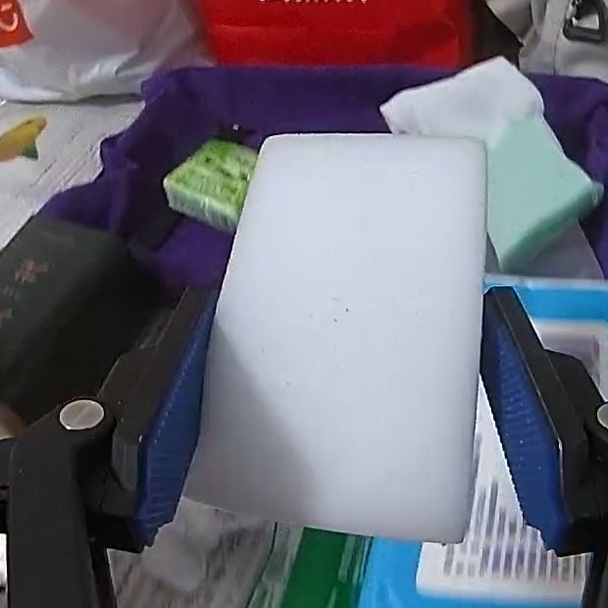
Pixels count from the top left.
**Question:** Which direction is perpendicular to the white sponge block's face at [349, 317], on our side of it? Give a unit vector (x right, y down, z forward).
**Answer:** x=-0.31, y=-0.32, z=-0.90

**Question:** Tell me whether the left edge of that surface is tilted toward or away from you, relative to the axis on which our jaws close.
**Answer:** Away.

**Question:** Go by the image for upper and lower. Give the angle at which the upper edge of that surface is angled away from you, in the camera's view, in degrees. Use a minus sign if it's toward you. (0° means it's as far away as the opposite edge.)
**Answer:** 18

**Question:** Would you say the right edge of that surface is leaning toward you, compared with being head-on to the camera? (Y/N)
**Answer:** Y

